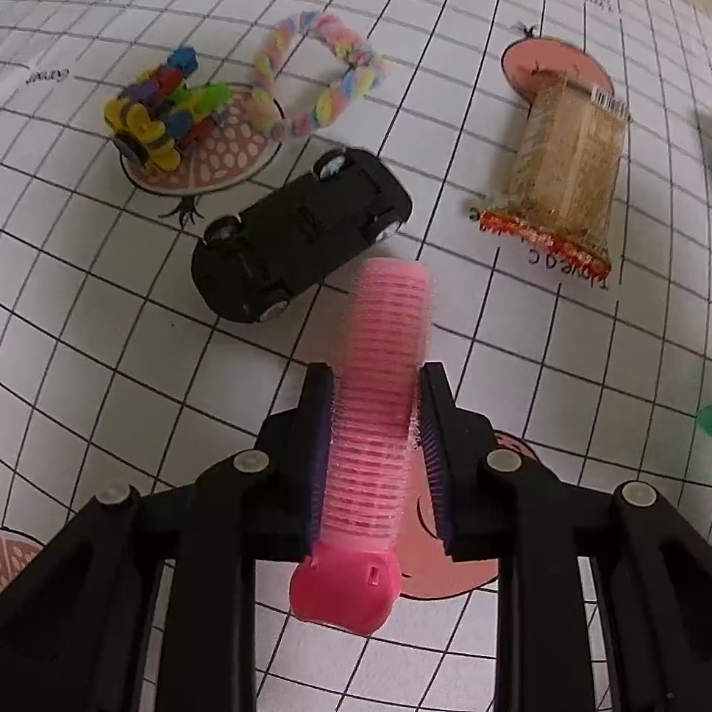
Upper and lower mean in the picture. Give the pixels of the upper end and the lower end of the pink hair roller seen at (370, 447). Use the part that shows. (397, 259) and (339, 631)
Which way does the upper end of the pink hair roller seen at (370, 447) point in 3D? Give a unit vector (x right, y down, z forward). [0.16, -0.97, 0.18]
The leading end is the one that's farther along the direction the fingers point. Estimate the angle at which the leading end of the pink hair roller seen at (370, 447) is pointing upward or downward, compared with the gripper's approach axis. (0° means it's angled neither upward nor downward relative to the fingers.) Up by 52°
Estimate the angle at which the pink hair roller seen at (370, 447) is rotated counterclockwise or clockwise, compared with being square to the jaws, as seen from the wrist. CW by 11°
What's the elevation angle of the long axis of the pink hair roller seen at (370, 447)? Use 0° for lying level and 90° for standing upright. 1°
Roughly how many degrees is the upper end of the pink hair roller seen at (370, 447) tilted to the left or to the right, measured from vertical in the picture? Right by 9°
